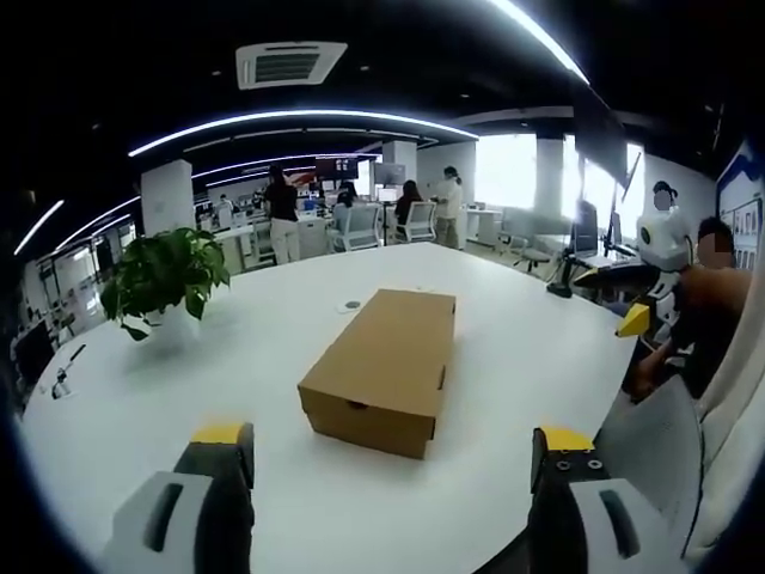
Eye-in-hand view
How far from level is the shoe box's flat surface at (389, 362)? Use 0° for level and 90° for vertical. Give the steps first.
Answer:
Normal (right, down, forward): [-0.03, -0.93, -0.37]
Up: [-0.03, -0.93, -0.37]
Result: 0 degrees.
